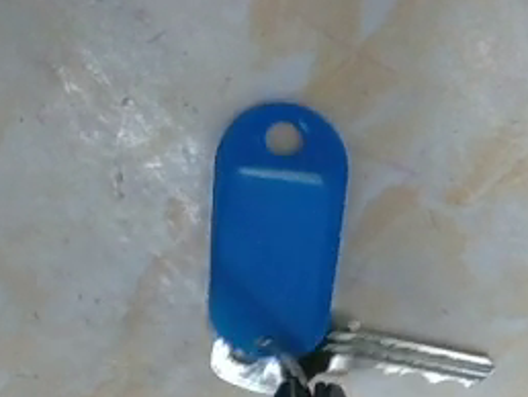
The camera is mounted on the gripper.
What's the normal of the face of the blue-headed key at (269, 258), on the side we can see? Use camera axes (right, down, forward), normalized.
x=-0.10, y=0.43, z=-0.90
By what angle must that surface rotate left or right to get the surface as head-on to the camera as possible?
Turn it 6° right.
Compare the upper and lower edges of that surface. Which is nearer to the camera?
The upper edge.
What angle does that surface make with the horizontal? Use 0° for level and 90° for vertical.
1°.
